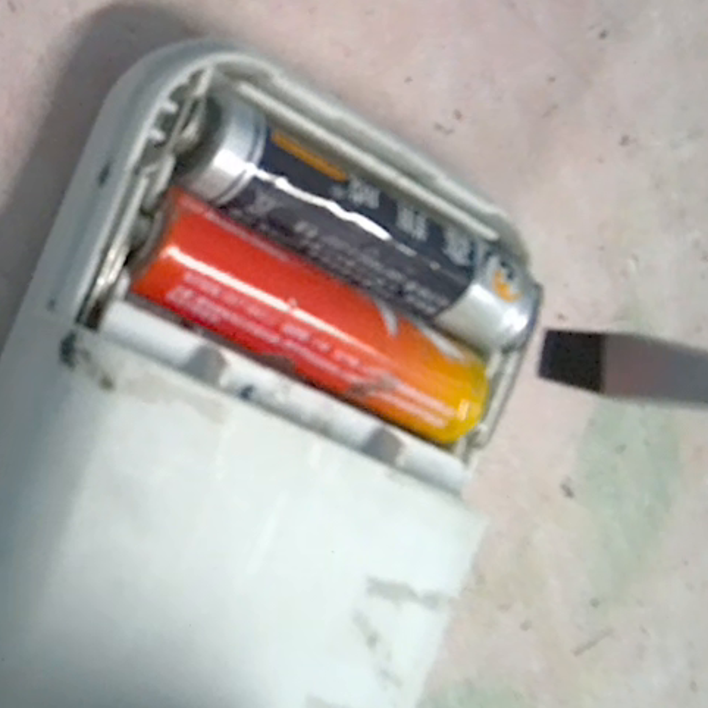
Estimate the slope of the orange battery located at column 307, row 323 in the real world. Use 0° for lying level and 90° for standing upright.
2°.
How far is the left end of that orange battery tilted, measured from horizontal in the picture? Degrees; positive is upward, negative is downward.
28
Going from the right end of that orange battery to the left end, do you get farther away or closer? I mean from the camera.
Closer.
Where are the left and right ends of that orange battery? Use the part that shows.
column 150, row 238 and column 480, row 416
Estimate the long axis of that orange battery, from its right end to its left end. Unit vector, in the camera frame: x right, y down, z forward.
[-0.72, -0.37, -0.59]
